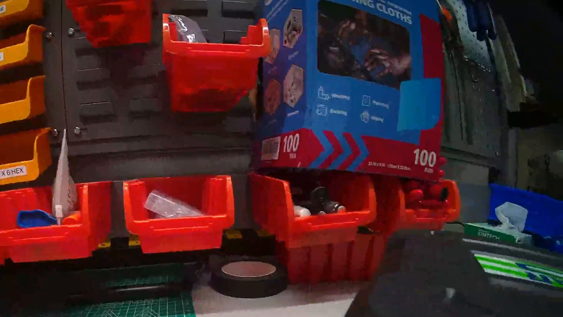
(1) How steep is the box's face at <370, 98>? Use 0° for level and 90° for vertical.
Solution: 87°.
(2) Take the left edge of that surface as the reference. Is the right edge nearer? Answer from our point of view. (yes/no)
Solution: No.
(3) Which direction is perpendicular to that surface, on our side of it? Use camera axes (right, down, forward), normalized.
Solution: [0.37, 0.00, -0.93]
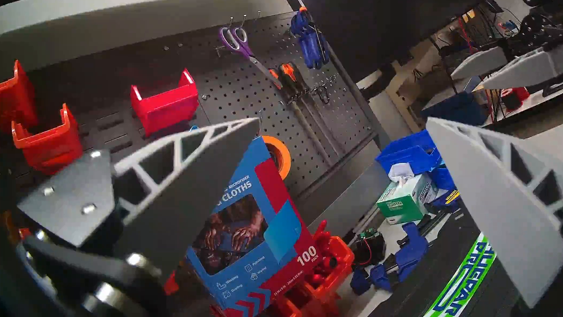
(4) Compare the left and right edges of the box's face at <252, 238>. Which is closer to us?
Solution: Left.
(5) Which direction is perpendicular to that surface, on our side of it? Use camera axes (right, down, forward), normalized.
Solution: [0.44, -0.14, -0.89]
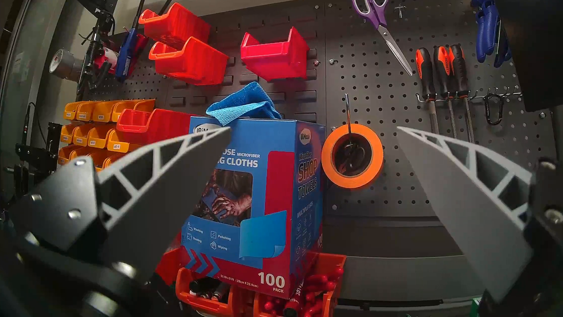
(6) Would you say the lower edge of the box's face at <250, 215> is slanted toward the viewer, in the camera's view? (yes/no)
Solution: No.
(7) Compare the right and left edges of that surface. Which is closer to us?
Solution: Right.
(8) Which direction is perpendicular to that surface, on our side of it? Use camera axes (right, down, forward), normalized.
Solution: [-0.37, 0.08, -0.93]
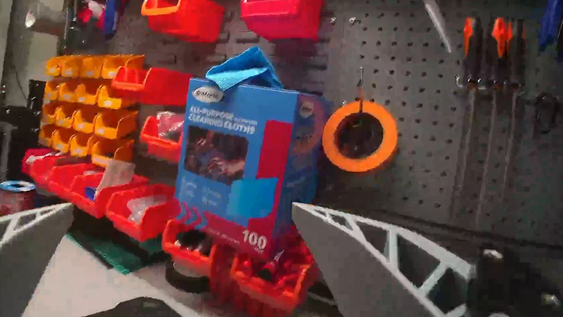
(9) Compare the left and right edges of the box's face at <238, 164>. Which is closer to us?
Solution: Right.
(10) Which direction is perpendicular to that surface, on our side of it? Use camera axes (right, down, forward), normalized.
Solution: [-0.36, 0.10, -0.93]
